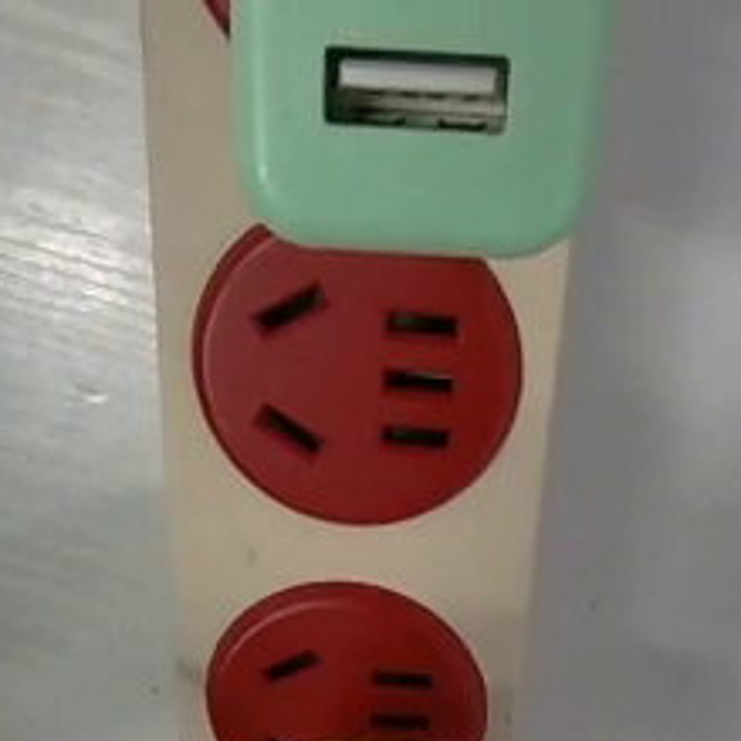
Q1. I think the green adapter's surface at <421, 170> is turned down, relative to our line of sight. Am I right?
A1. Yes.

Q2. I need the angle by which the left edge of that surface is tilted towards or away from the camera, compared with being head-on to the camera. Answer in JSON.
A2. {"direction": "away", "degrees": 2}

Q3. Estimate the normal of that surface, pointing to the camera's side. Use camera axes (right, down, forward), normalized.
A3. [-0.07, 0.36, -0.93]

